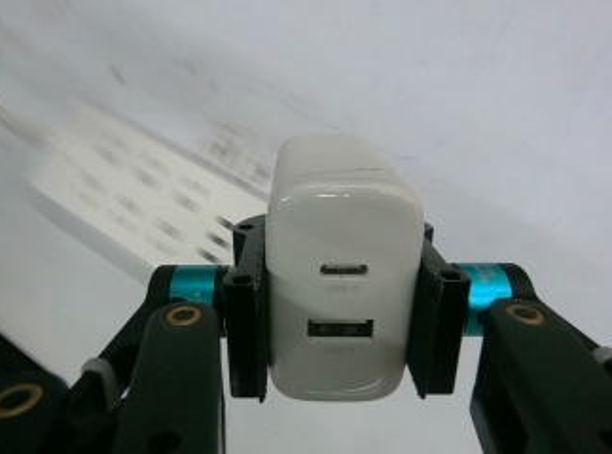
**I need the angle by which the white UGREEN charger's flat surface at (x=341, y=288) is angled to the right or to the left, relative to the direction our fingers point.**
0 degrees

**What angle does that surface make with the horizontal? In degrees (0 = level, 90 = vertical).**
31 degrees

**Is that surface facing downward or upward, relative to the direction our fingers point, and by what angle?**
2 degrees down

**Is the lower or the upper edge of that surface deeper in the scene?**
Lower

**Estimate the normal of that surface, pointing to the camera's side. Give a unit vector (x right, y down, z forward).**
[0.04, 0.34, -0.94]

